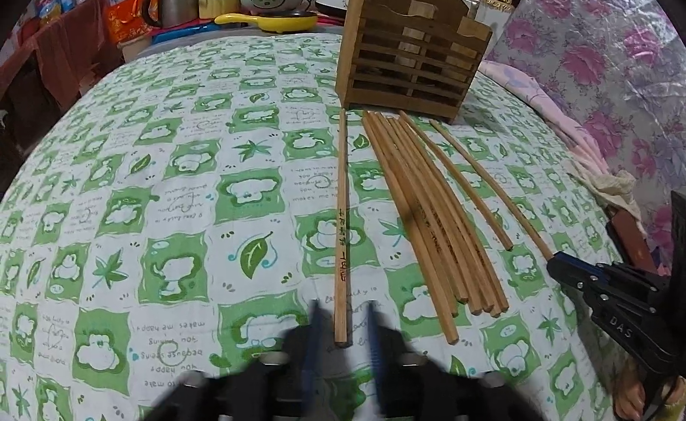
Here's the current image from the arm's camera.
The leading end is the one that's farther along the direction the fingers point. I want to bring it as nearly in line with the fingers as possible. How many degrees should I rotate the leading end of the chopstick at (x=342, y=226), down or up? turn it 40 degrees down
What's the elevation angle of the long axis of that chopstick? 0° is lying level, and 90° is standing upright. 0 degrees
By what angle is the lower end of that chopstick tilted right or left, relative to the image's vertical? 1 degree left
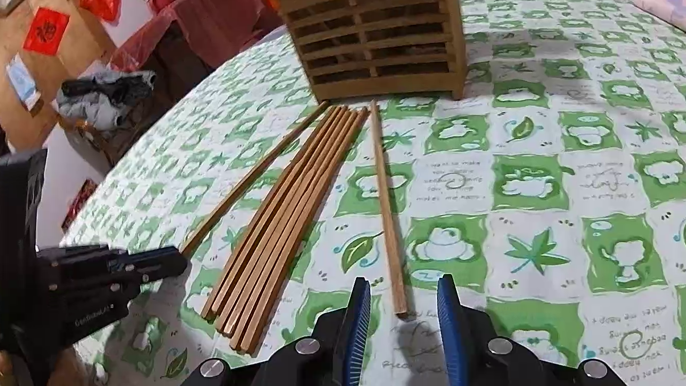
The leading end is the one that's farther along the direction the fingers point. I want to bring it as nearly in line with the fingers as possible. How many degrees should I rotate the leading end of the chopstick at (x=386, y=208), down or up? turn it 32 degrees down
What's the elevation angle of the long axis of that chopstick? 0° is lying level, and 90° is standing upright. 0 degrees
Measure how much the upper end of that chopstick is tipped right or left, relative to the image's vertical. 8 degrees left
